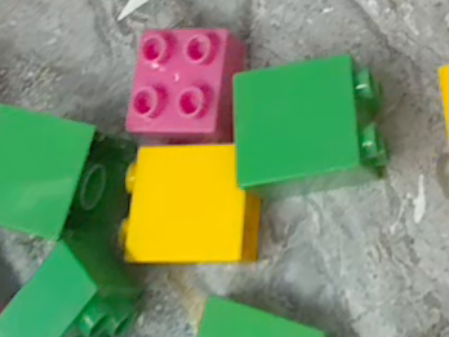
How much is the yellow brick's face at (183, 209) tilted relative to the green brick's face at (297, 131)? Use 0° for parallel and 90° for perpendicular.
1°.
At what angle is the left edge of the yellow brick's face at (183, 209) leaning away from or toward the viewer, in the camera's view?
23° away from the viewer.
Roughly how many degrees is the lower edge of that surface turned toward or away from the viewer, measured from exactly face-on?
6° toward the viewer.
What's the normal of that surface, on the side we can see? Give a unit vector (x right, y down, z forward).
(-0.36, -0.13, -0.92)
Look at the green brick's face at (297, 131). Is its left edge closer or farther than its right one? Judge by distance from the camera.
Farther.
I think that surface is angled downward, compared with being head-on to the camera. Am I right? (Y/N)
N
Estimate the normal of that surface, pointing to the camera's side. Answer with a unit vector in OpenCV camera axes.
(-0.36, -0.14, -0.92)
